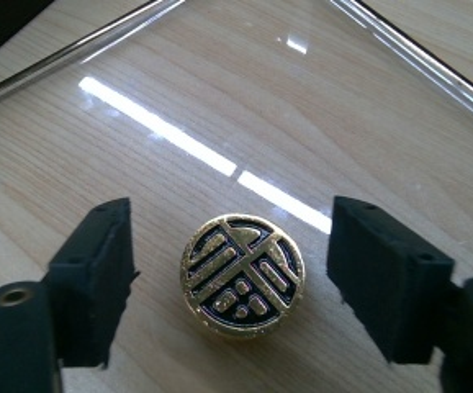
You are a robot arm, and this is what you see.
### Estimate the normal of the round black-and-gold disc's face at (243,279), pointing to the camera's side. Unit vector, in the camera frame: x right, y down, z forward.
x=0.05, y=-0.37, z=-0.93

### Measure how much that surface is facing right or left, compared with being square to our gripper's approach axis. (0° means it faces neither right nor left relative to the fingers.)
left by 4 deg

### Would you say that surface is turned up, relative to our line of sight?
yes

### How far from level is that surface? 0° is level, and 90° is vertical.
2 deg

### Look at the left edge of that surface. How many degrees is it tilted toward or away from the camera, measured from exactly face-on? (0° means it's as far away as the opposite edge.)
toward by 4 deg

